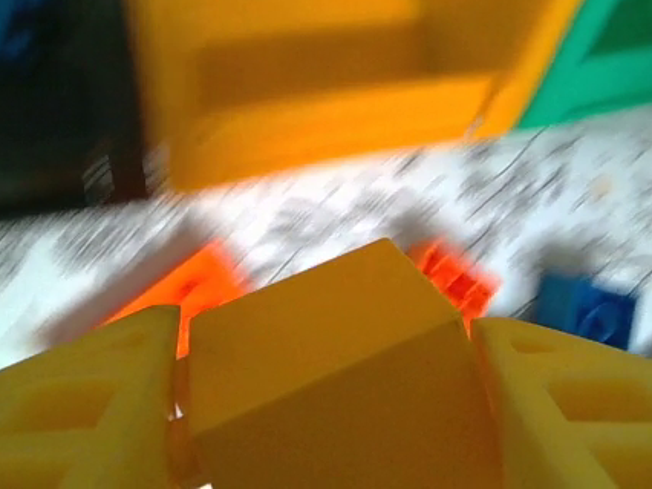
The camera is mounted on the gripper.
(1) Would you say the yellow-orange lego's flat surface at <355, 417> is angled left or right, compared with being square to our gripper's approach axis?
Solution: Right
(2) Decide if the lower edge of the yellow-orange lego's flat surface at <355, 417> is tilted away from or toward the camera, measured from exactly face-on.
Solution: Away
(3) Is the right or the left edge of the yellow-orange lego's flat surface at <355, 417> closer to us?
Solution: Left
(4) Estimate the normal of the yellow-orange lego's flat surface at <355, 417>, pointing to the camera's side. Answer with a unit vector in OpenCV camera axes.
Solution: (0.28, 0.32, -0.91)
